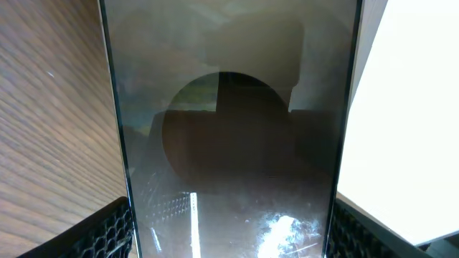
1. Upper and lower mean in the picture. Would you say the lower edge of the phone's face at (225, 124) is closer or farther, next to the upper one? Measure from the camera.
farther
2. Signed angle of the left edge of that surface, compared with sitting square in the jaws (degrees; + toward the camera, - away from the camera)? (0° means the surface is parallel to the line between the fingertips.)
-1
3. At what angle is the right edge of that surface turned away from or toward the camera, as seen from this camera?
toward the camera by 2 degrees
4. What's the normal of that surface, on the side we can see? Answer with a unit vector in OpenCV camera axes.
[-0.02, 0.29, -0.96]
